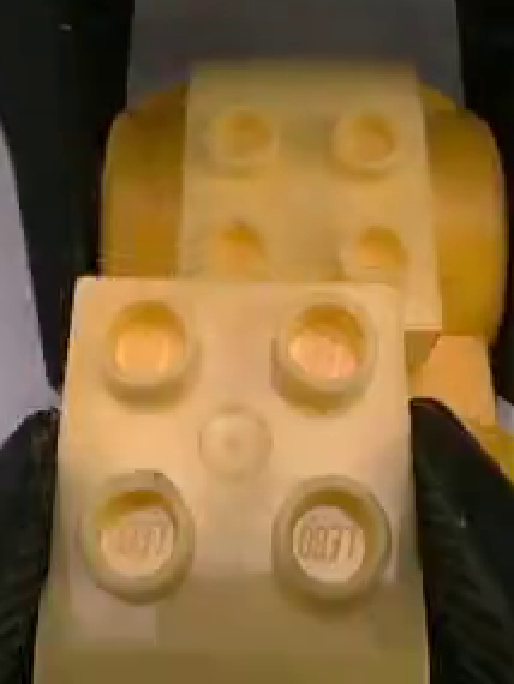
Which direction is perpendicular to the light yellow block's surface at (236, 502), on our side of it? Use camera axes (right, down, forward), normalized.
[0.00, -0.27, -0.96]

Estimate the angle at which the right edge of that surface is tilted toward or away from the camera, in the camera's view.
toward by 1 degree

